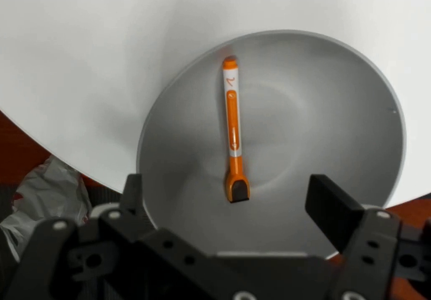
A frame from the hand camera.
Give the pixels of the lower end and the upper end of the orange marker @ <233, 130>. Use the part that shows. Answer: <237, 202> and <229, 56>
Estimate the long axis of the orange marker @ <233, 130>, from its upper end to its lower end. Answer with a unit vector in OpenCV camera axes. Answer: [0.08, 0.88, 0.46]
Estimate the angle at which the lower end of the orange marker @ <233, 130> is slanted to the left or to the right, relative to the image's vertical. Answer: To the right by 3°
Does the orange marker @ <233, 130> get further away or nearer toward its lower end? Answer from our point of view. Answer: Further away
